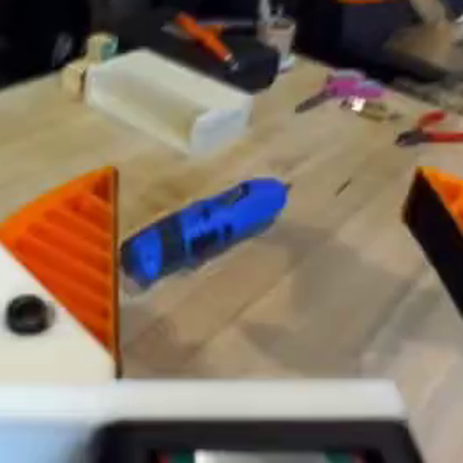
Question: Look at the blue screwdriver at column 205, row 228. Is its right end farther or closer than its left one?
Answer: farther

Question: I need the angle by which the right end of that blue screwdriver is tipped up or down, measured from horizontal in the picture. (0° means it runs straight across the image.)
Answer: up by 27 degrees

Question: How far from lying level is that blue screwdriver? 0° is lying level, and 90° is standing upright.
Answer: 4 degrees

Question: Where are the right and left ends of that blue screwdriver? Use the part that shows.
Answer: column 288, row 186 and column 123, row 270

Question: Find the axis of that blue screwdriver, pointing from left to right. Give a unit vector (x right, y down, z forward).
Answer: [0.67, -0.36, 0.65]

